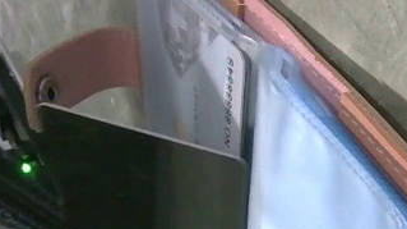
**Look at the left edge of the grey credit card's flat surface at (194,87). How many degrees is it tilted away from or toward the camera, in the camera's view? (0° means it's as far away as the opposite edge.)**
64° away

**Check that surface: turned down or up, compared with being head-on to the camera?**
Down

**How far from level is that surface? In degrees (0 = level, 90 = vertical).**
1°

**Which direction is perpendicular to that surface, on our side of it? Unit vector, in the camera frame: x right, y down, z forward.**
(-0.88, 0.22, -0.42)

